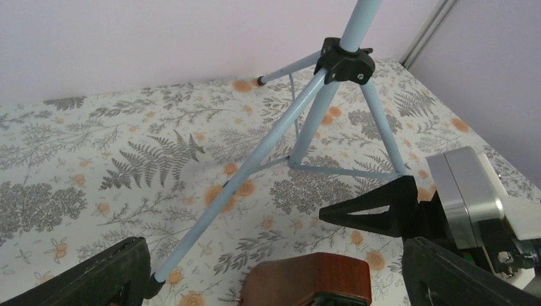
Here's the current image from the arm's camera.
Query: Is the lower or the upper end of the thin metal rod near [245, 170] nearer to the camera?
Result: the upper end
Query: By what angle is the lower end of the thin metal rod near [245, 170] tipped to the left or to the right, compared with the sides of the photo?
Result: to the left by 39 degrees
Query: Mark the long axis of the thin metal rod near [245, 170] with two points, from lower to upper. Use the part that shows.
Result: [156, 280] and [327, 71]
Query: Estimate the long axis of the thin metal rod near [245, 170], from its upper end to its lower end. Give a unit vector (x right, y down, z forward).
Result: (-0.63, 0.77, 0.13)
